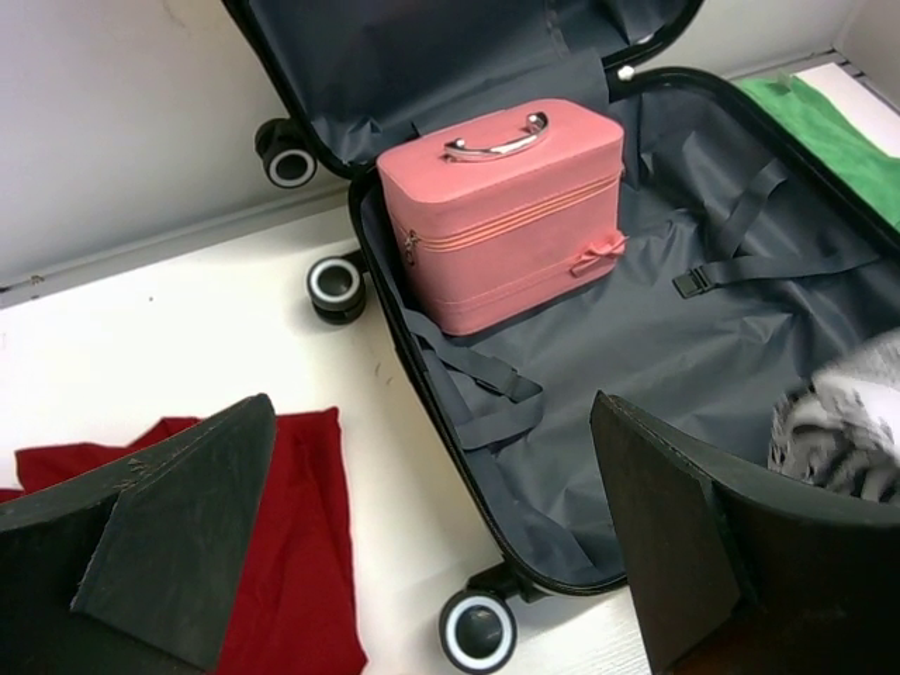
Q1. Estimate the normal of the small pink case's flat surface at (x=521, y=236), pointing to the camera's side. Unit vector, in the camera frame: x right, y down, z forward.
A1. x=0.40, y=0.57, z=-0.72

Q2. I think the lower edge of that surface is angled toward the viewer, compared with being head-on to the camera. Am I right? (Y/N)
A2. N

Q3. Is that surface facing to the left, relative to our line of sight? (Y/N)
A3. N

